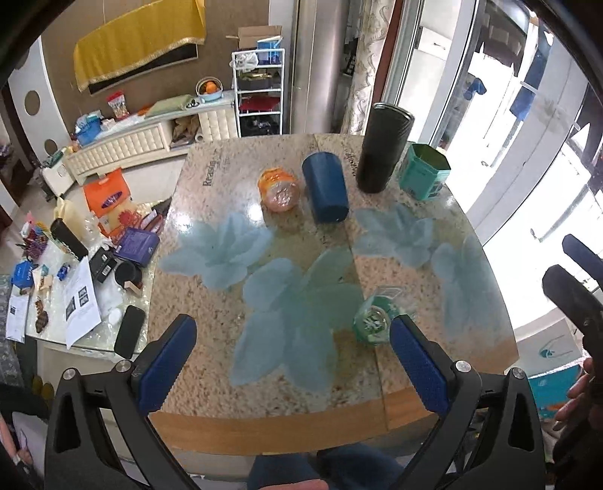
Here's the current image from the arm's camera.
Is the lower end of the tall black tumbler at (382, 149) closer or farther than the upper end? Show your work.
Ends: lower (368, 193); upper (395, 105)
Axis, upper to lower (right, down, forward): x=-0.04, y=0.54, z=0.84
Result: Farther
